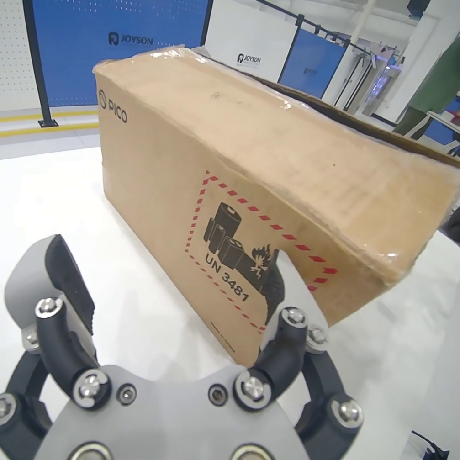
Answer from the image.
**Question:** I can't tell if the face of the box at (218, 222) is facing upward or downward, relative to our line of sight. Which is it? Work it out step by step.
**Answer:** Normal (right, down, forward): [-0.63, 0.33, -0.70]
Result: downward

